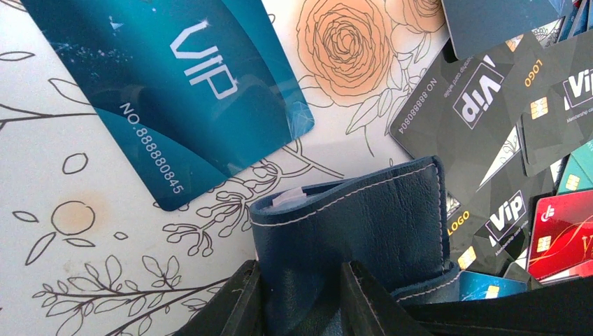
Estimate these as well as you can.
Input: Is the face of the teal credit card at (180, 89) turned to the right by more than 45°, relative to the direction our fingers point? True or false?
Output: False.
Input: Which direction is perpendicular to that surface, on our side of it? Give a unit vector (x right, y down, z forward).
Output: (0.41, 0.12, -0.90)
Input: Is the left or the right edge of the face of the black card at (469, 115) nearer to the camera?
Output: Left.
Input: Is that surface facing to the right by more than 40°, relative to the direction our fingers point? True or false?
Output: False.
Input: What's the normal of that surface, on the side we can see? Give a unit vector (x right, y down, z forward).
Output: (0.36, 0.08, -0.93)
